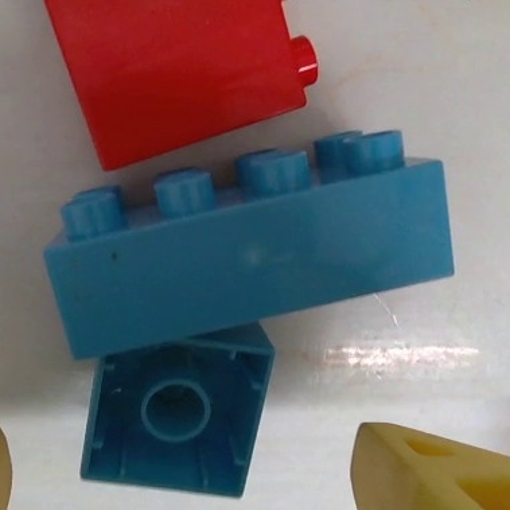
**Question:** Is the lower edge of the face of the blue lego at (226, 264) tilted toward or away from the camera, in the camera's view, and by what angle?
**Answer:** 13 deg away.

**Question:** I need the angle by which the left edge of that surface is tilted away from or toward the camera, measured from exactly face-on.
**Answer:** 8 deg toward.

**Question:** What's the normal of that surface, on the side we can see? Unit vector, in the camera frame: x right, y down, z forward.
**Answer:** x=0.19, y=0.21, z=-0.96

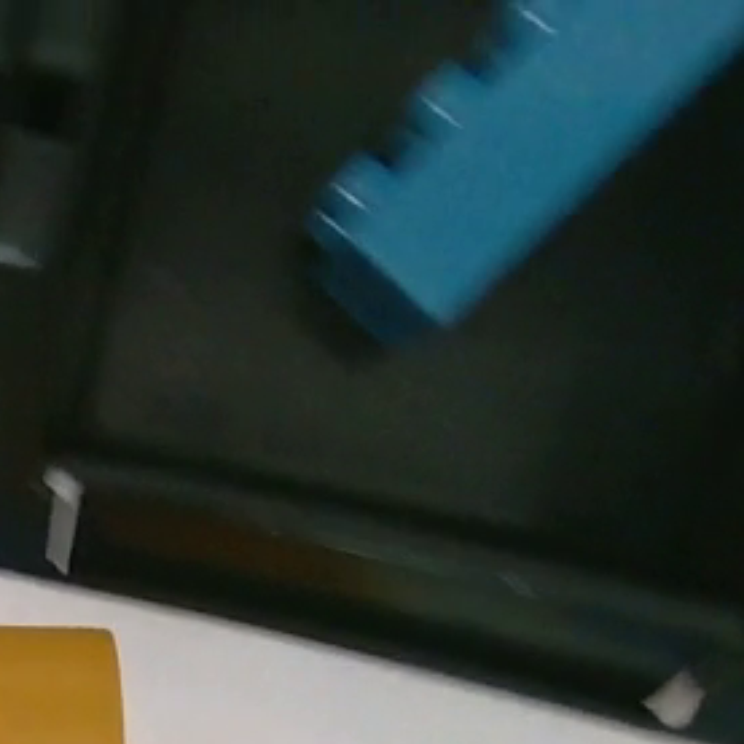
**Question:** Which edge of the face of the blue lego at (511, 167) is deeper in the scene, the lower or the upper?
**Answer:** Upper.

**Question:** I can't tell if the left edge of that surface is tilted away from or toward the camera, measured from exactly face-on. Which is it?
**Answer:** Toward.

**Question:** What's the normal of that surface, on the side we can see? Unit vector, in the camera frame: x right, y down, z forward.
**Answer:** x=0.19, y=-0.09, z=-0.98

